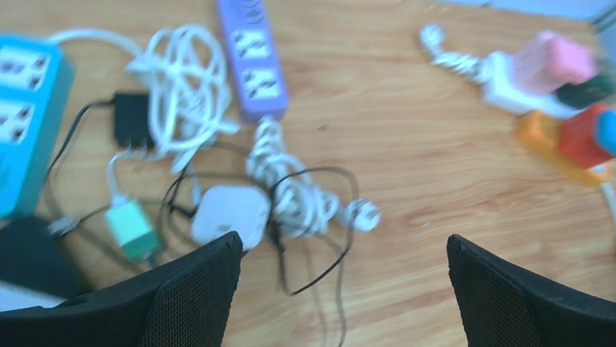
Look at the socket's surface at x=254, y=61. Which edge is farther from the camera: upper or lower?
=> the upper edge
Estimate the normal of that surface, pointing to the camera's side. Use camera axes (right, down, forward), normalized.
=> x=0.13, y=-0.33, z=-0.94
